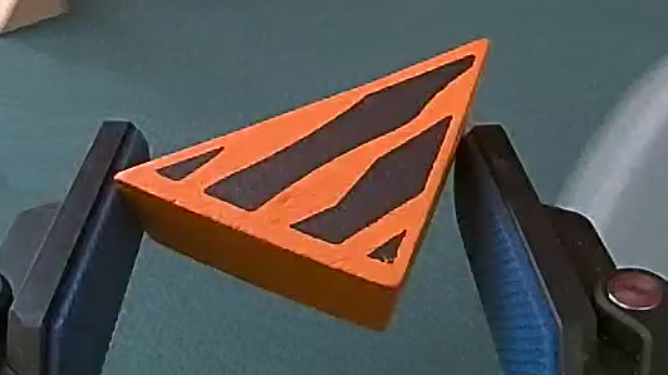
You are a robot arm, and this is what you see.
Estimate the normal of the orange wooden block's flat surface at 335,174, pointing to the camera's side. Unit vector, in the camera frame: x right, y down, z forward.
[0.01, -0.44, -0.90]
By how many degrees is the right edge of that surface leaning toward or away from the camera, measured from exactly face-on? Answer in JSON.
{"direction": "away", "degrees": 1}
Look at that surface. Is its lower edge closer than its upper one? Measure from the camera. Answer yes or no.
Yes
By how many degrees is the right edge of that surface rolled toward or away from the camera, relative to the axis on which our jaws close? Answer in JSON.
{"direction": "toward", "degrees": 2}
